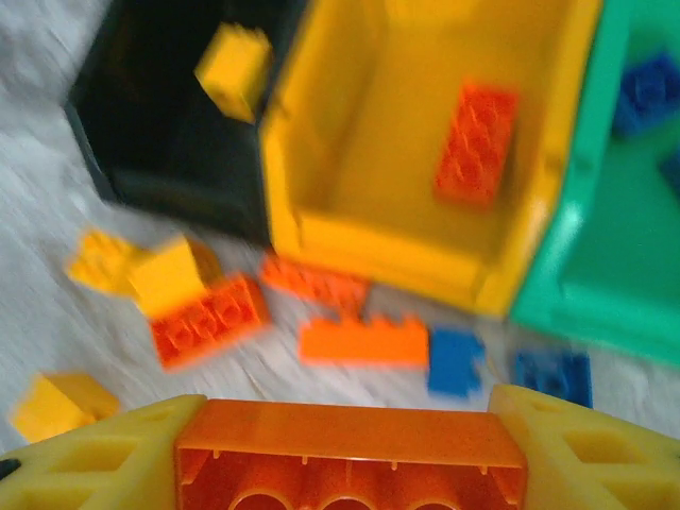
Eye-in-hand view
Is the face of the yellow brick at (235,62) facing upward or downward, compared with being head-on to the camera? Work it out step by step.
Normal (right, down, forward): (-0.20, -0.23, -0.95)
Result: up

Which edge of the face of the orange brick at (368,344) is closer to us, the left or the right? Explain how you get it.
Normal (right, down, forward): (-0.22, -0.19, -0.96)
Result: right

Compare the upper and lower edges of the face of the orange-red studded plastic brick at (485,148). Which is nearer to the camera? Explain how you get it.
Normal (right, down, forward): (-0.29, -0.21, -0.93)
Result: lower

